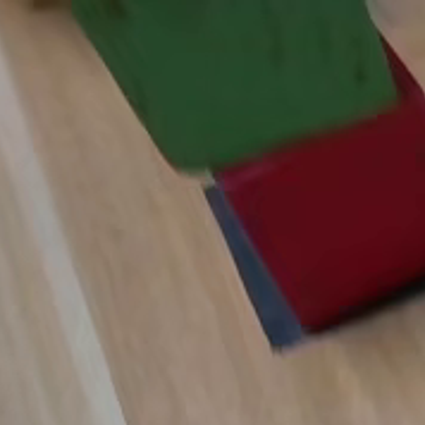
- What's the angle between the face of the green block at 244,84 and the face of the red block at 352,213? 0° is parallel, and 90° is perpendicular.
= 3°.
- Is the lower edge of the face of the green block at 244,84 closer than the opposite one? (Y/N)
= N
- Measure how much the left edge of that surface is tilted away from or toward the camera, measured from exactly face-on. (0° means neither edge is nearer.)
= Toward by 17°.
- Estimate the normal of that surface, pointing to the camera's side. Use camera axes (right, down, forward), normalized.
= [0.23, 0.60, -0.77]
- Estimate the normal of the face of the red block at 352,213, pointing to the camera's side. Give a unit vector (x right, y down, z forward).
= [0.26, 0.55, -0.79]
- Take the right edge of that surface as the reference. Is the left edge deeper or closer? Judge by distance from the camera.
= Closer.
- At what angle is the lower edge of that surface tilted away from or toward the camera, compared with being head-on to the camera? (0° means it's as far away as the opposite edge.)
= Away by 36°.
